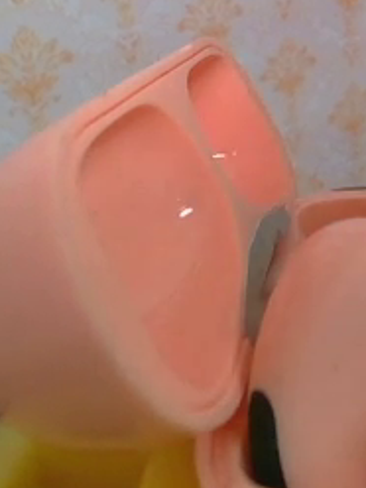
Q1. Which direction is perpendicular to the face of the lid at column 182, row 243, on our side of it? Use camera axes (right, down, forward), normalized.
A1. (0.81, -0.34, -0.48)

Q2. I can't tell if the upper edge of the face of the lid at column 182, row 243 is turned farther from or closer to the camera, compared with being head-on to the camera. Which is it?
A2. Farther.

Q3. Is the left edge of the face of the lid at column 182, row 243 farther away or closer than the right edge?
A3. Closer.

